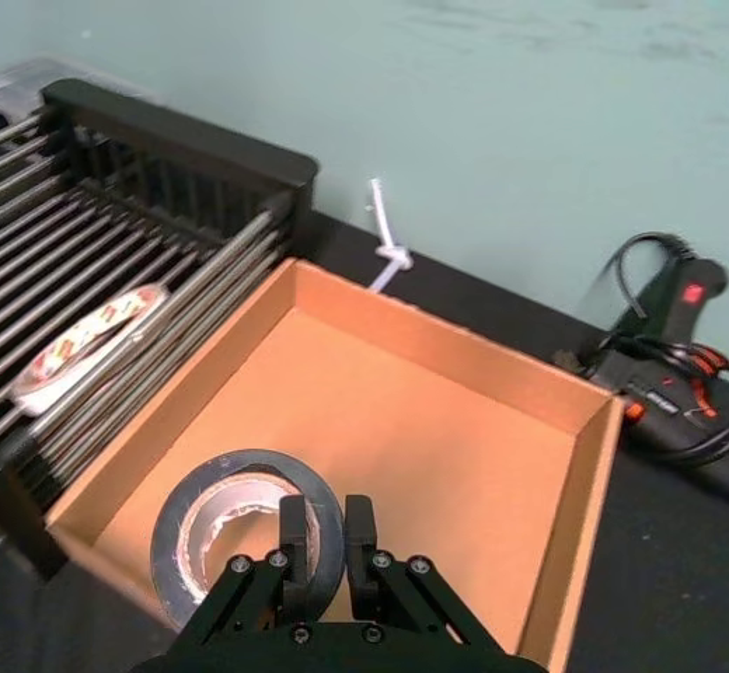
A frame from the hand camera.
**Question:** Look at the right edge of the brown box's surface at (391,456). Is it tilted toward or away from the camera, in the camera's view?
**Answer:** away

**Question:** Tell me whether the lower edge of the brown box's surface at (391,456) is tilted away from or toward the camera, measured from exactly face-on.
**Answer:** toward

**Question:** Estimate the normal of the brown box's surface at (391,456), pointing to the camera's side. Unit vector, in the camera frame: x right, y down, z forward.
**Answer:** [0.12, -0.68, -0.72]

